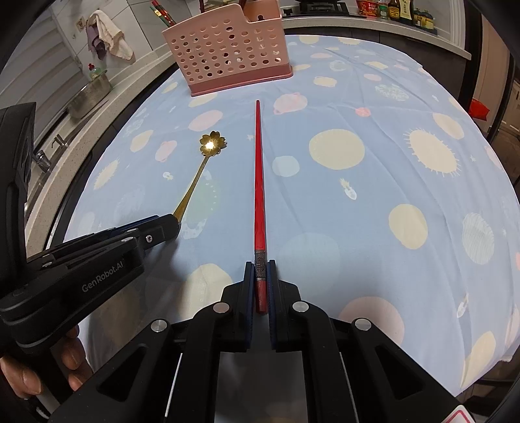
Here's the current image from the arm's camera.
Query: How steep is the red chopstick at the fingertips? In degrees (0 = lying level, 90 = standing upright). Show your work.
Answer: Ends: upper (257, 100); lower (261, 314)
Axis, lower to upper (right, down, forward): (-0.02, -0.84, 0.54)
Up: (-0.23, -0.50, -0.83)
Result: 2 degrees
